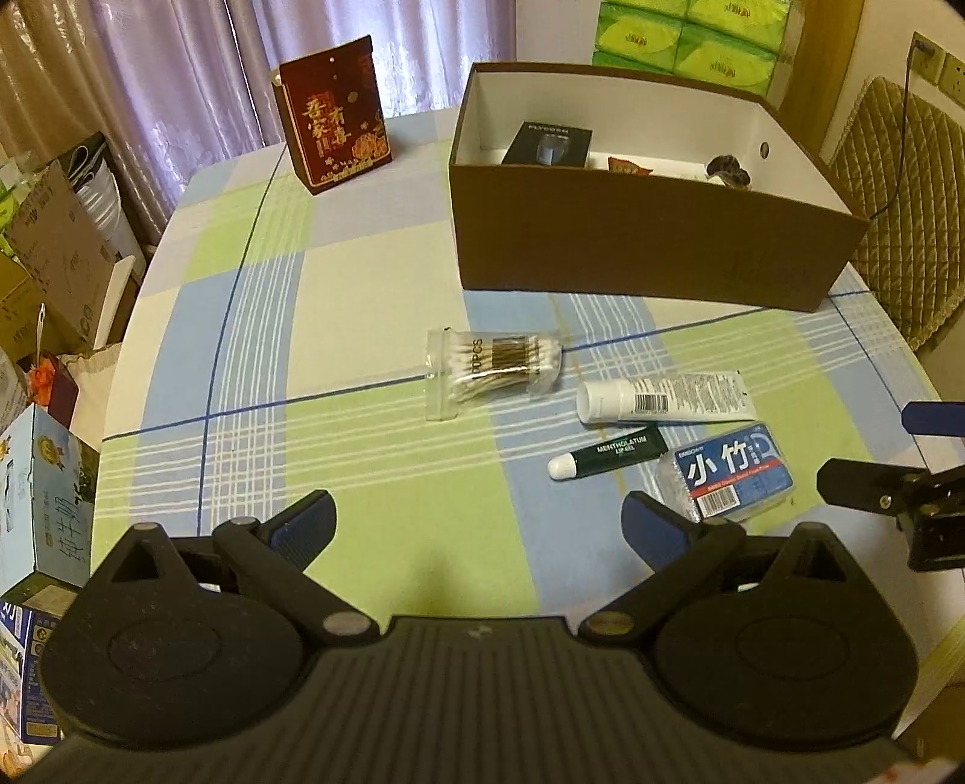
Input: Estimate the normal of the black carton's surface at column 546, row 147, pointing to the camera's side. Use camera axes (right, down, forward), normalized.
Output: x=-0.04, y=-0.51, z=-0.86
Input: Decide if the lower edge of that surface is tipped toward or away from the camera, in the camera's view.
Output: Toward the camera
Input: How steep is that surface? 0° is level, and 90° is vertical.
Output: 1 degree
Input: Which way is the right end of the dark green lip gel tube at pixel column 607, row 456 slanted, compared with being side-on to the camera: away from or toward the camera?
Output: Away from the camera
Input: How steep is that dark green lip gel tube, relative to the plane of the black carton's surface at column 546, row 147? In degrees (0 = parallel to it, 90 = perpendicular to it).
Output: 8 degrees
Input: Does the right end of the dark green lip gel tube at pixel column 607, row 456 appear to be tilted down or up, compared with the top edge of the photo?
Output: Up
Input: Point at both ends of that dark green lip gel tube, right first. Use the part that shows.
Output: column 665, row 437 and column 548, row 474
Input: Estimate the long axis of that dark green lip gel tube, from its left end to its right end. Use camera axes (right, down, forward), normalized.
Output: x=0.95, y=-0.21, z=0.24
